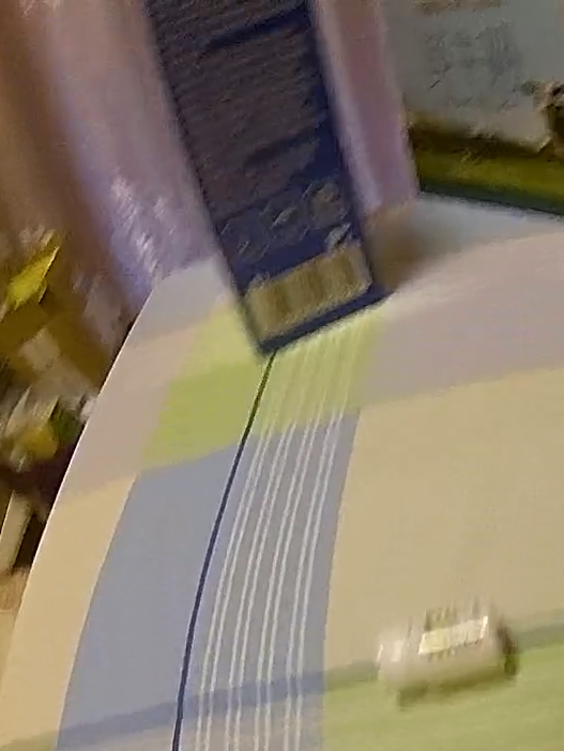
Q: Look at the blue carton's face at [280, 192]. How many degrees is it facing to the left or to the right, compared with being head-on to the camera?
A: 13 degrees right.
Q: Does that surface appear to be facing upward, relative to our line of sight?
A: No.
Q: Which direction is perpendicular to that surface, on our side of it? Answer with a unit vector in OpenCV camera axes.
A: [0.25, 0.43, -0.86]
